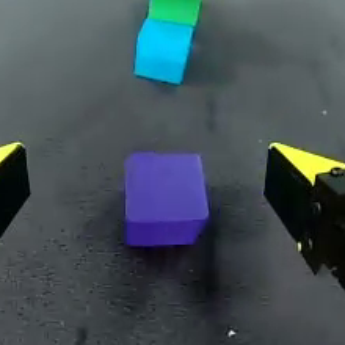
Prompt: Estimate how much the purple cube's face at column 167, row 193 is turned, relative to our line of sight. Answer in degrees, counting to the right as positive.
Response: 7

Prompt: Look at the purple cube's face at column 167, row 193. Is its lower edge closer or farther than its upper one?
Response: Closer

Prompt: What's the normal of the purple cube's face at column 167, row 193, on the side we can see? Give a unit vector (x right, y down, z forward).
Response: (0.12, -0.50, -0.86)

